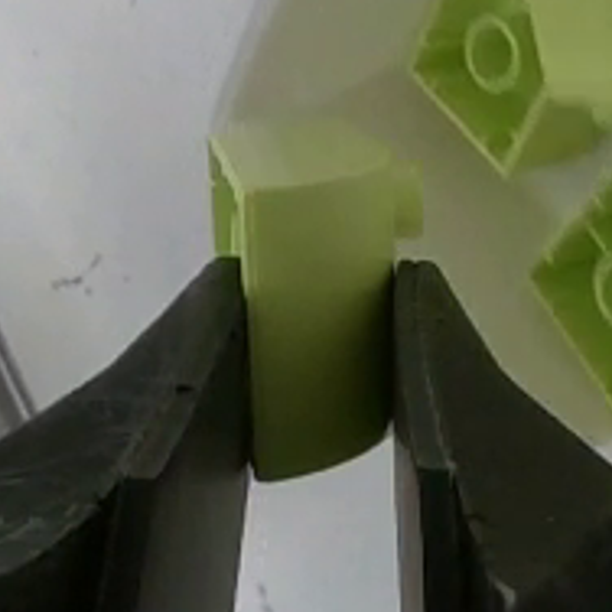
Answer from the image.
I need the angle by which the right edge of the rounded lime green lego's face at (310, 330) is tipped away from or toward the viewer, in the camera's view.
Away by 17 degrees.
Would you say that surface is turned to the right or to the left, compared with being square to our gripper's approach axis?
Right.
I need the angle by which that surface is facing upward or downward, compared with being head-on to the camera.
Down by 20 degrees.
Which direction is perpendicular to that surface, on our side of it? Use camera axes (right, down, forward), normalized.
(0.27, 0.31, -0.91)
